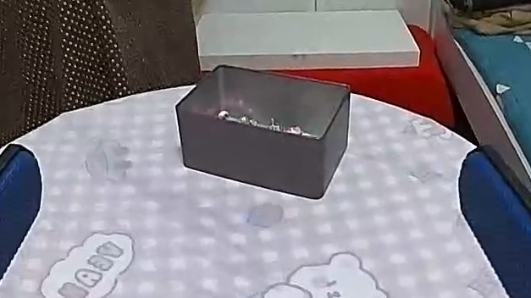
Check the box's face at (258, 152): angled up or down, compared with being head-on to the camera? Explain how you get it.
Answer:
Normal (right, down, forward): x=-0.38, y=0.56, z=-0.74
Result: Down.
